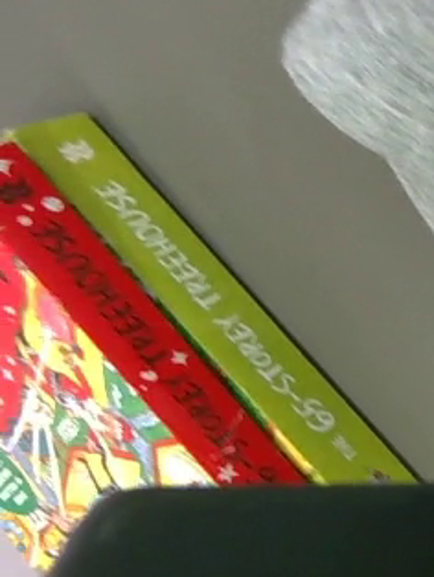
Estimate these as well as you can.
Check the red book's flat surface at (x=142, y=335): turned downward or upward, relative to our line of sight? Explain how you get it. Normal (right, down, forward): (0.28, -0.40, -0.88)
Result: Up
